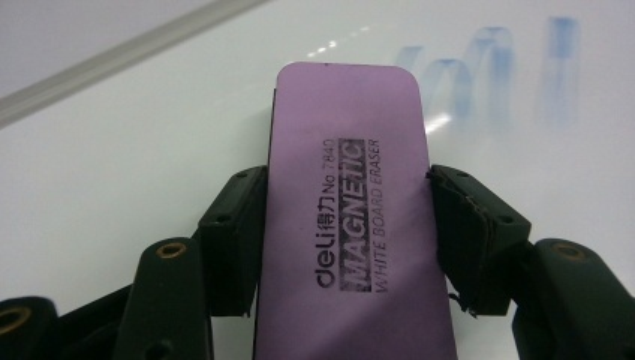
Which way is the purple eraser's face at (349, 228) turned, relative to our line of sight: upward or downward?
Upward
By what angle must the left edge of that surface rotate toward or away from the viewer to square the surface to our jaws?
Turn it 2° away from the viewer
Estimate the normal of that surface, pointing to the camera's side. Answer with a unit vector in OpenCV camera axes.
[0.04, -0.41, -0.91]
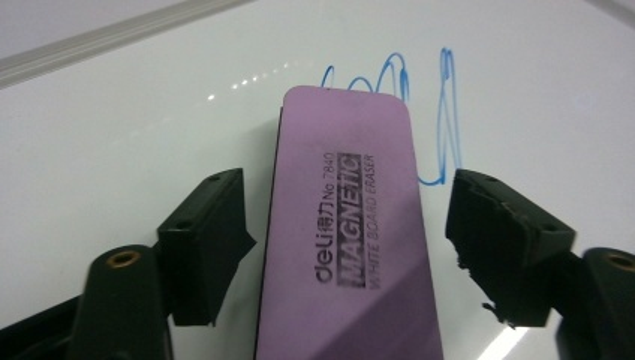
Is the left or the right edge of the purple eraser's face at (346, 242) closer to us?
The left edge
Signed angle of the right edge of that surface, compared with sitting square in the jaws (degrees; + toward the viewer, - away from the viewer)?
-6
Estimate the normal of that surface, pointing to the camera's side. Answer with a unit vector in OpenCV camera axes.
[0.11, -0.50, -0.86]
